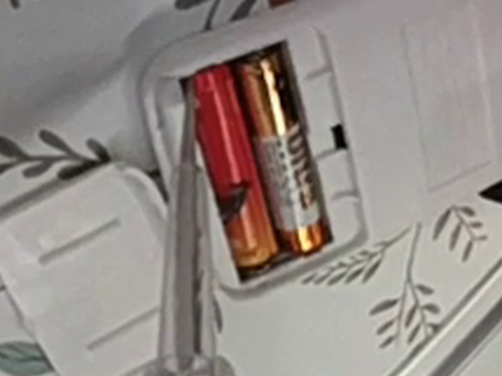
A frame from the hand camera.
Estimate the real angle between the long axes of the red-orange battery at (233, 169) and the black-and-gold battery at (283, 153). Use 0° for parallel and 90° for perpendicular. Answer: 2 deg.
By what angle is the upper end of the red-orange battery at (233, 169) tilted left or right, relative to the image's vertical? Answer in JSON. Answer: {"direction": "left", "degrees": 15}
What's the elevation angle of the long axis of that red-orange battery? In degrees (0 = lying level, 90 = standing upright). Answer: 1 deg.
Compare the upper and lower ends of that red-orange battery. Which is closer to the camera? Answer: The upper end.
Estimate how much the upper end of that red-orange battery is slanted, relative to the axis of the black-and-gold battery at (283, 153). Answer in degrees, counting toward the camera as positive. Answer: 2
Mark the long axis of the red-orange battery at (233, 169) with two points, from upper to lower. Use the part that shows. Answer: (207, 69) and (259, 270)
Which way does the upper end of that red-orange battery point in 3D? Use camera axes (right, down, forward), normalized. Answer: [-0.22, -0.87, -0.44]
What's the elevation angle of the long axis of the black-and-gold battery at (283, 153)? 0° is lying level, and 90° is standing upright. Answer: 3 deg.
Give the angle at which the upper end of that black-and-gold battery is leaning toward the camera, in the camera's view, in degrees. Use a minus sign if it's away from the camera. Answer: 22
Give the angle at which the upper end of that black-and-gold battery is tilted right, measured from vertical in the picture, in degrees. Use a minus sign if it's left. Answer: -12
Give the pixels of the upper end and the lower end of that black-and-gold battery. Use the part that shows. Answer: (260, 51) and (305, 256)
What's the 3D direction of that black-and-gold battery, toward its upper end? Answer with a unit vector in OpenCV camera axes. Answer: [-0.21, -0.89, -0.40]
